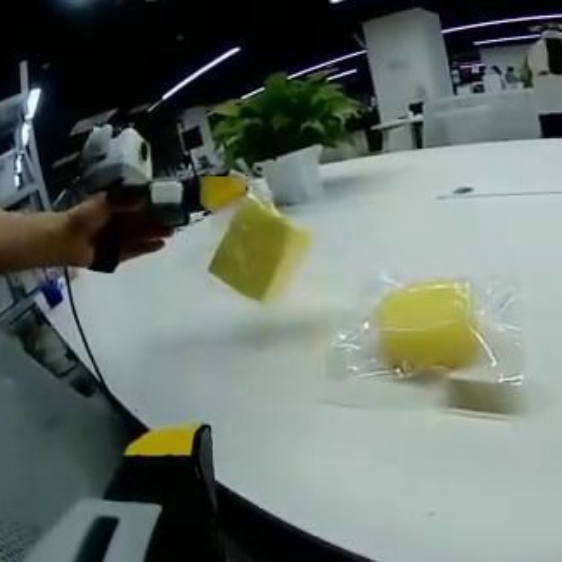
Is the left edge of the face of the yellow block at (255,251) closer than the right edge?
no

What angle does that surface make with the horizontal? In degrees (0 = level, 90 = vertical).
67 degrees

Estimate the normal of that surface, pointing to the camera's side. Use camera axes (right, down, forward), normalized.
x=-0.28, y=0.08, z=-0.96

